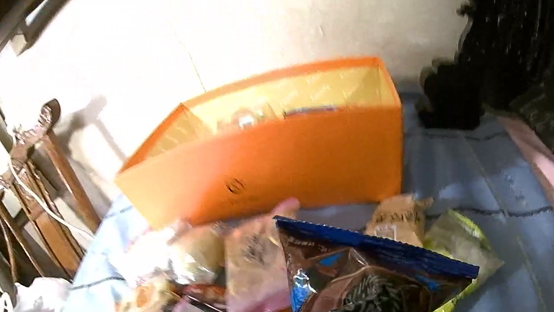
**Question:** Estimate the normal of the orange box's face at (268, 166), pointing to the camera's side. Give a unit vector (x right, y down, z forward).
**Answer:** x=-0.17, y=0.57, z=-0.80

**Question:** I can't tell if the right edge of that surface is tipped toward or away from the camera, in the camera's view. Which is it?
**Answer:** toward

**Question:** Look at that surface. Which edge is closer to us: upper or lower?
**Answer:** the upper edge

